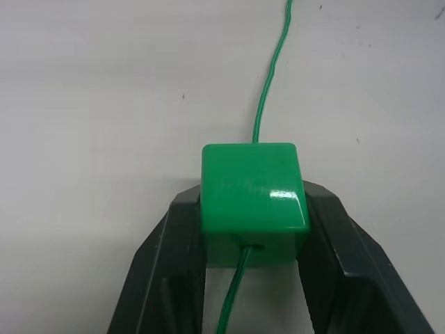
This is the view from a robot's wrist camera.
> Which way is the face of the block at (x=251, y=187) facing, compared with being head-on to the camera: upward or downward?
Up.
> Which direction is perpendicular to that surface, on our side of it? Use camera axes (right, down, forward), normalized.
(-0.02, -0.56, -0.83)
